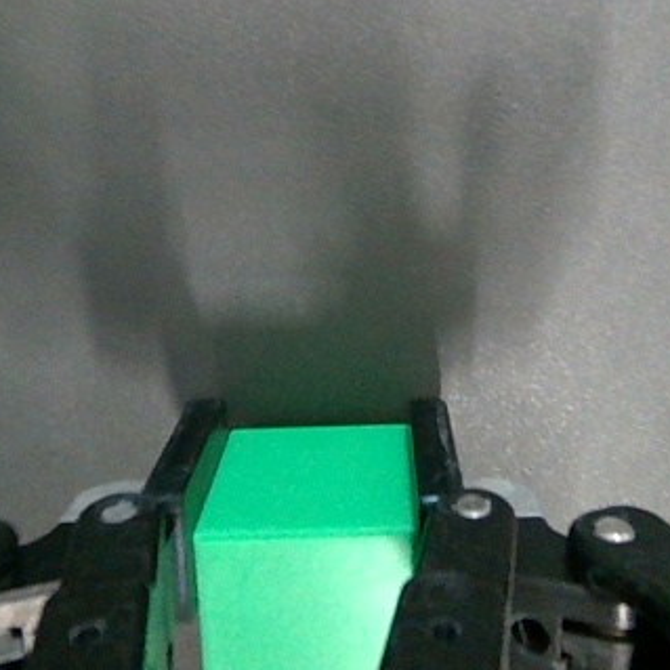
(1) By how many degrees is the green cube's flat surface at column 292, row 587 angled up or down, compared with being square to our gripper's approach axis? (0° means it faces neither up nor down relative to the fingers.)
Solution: 1° down
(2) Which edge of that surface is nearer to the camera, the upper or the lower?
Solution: the upper edge
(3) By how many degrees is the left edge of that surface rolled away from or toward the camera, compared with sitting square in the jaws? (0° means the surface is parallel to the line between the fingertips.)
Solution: 0°
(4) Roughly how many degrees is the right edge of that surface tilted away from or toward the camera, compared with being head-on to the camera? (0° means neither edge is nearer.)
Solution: 5° toward the camera
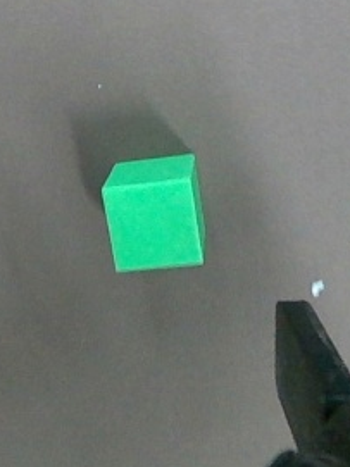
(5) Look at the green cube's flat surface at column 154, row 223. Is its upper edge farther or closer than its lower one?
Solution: closer
